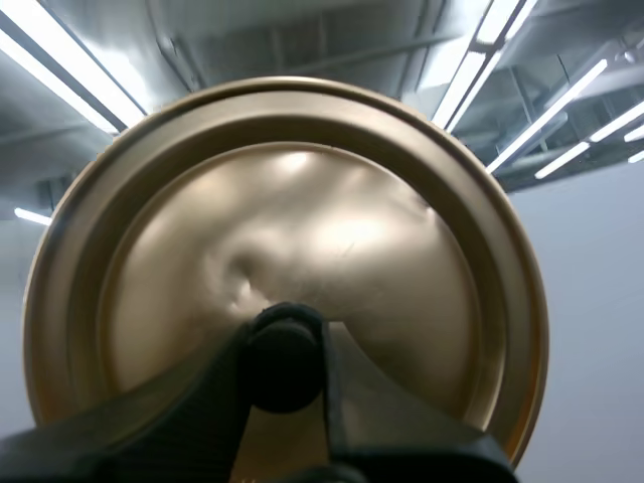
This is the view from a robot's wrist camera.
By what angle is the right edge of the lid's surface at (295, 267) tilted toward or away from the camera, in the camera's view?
Toward by 5°
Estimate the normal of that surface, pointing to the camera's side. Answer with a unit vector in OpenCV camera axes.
(-0.01, -0.05, -1.00)
